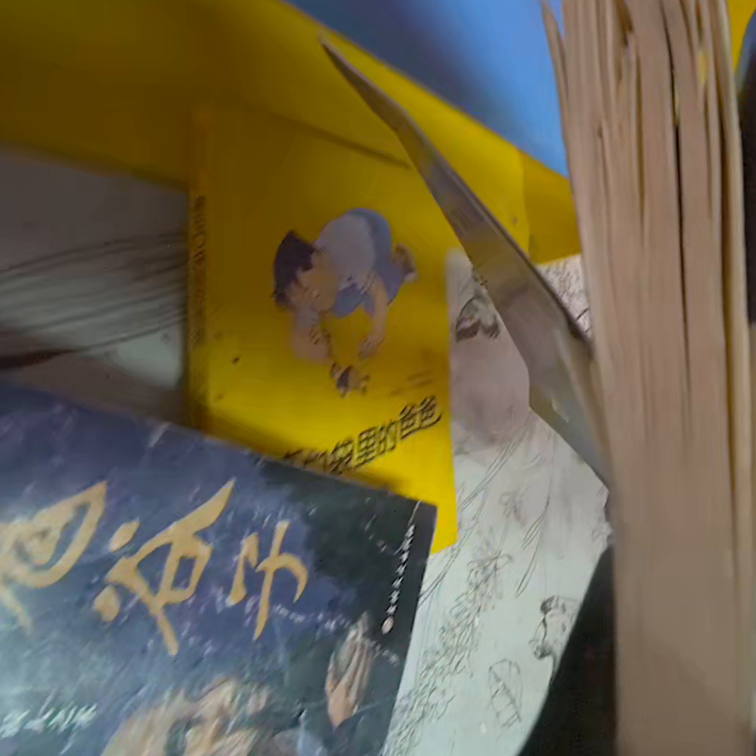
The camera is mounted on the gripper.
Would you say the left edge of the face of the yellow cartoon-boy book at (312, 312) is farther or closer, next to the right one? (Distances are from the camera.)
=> Closer
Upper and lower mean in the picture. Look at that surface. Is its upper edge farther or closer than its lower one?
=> Farther
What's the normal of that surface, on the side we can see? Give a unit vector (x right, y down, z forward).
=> x=0.71, y=-0.09, z=-0.69
